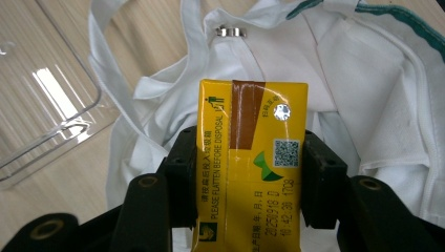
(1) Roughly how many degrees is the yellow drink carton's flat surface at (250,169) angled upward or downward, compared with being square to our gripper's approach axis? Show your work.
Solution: Normal (right, down, forward): [0.01, -0.05, -1.00]
Fingers: [-0.01, -0.31, 0.95]
Result: 21 degrees up
